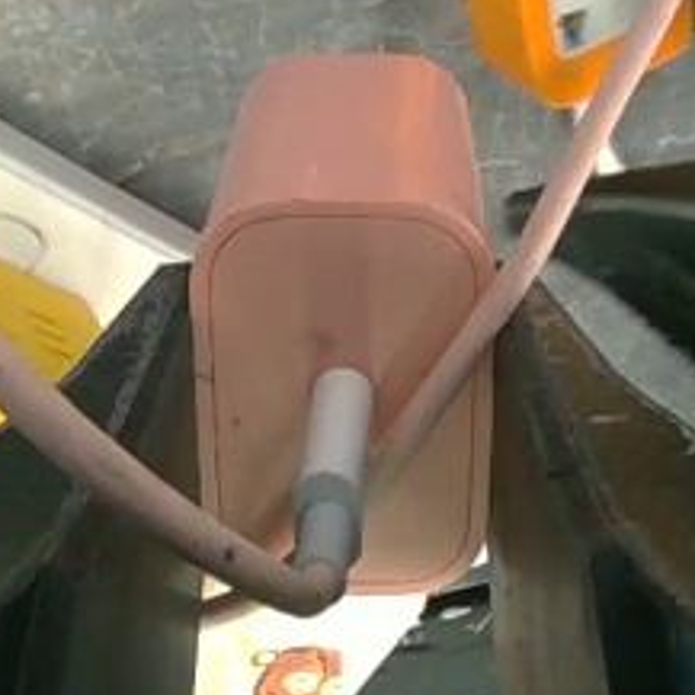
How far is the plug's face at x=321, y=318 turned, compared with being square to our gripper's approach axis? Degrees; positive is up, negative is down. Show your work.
Normal (right, down, forward): (0.00, 0.42, -0.91)
Fingers: (0.00, -0.86, 0.51)
Result: 35
